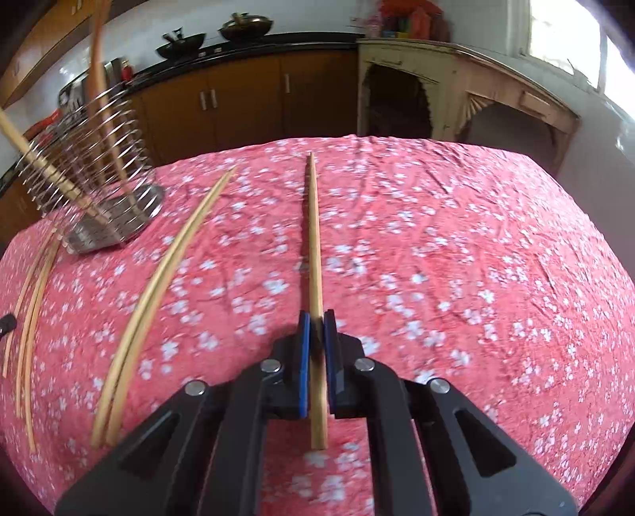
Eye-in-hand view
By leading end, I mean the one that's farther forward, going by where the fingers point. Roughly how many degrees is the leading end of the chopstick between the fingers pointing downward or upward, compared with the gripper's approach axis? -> upward by 36 degrees
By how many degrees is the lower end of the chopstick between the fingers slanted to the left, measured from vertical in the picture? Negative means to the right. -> -2
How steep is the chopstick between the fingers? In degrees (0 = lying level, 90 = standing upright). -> 1 degree
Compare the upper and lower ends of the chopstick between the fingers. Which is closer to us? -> the lower end
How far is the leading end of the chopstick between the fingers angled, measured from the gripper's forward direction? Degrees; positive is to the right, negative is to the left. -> -2
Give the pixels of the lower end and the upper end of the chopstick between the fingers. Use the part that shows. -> (x=320, y=449) and (x=312, y=152)
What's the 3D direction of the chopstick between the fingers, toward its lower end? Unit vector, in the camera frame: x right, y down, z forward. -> [0.03, 0.77, -0.64]
